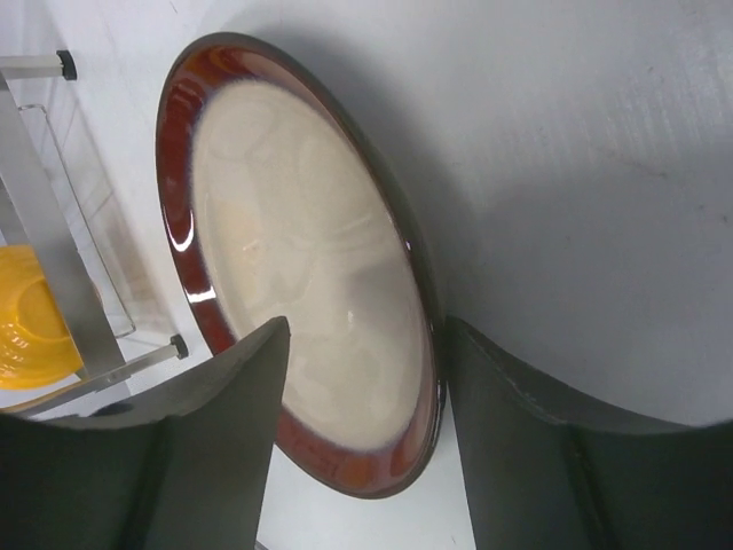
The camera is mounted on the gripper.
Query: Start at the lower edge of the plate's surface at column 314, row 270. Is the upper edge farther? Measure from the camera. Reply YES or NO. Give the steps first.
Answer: Normal (right, down, forward): [-0.71, 0.32, -0.62]
Result: NO
